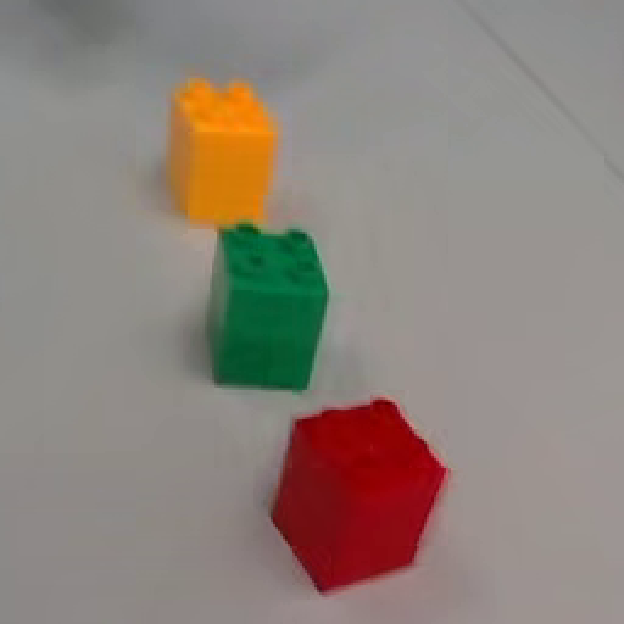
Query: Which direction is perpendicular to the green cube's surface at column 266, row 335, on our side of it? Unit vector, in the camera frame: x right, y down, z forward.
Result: [0.10, 0.57, -0.82]
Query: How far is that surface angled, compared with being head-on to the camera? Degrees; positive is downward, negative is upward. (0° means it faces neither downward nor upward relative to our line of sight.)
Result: 36
